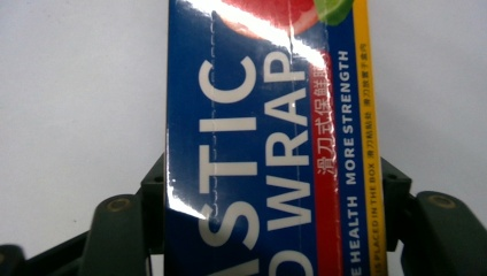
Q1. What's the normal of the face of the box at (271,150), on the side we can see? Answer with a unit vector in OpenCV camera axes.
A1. (-0.07, -0.09, -0.99)

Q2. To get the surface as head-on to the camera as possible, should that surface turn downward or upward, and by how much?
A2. Turn it downward by 2 degrees.

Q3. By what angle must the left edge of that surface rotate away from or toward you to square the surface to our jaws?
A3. Turn it toward me by 5 degrees.

